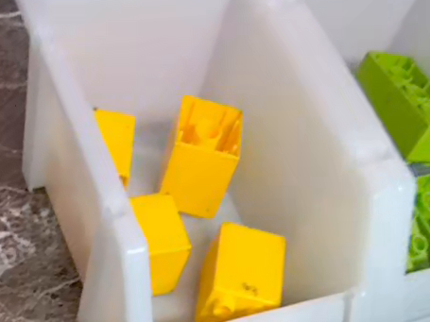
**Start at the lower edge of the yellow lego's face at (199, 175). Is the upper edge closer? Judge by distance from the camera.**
yes

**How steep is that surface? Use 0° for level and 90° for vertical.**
85 degrees

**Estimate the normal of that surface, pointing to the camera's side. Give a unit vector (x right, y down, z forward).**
(0.03, 0.61, -0.79)

